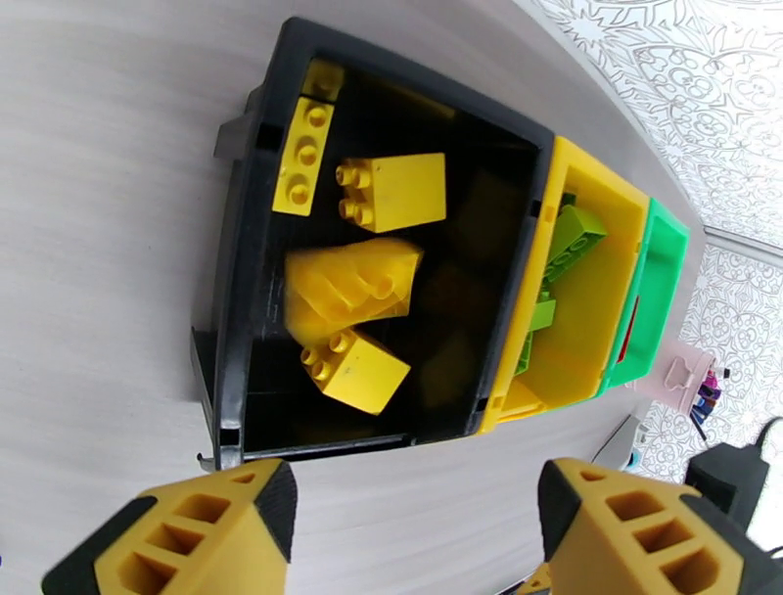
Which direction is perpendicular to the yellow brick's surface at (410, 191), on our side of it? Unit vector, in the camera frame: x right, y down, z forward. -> x=0.47, y=0.30, z=-0.83
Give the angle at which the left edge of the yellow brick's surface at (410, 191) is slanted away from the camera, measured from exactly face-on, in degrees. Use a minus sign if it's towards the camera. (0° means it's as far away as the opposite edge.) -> -31
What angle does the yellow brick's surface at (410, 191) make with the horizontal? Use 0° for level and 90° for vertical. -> 5°
